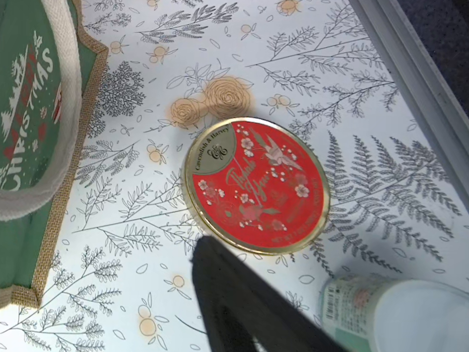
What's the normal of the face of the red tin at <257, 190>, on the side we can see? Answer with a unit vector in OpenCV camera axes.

x=0.30, y=-0.16, z=-0.94

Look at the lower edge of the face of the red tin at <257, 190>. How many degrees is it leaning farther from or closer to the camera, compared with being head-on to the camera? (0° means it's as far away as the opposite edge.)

8° closer

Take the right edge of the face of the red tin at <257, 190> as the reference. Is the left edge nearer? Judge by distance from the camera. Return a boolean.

True

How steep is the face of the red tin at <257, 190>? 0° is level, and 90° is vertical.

1°

